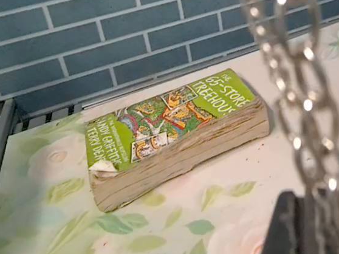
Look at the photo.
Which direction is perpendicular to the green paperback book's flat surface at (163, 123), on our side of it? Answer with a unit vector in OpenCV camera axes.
[-0.22, -0.80, -0.56]
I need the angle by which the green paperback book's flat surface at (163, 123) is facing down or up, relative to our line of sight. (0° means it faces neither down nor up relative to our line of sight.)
56 degrees up.
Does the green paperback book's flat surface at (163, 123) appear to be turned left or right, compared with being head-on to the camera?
Left.
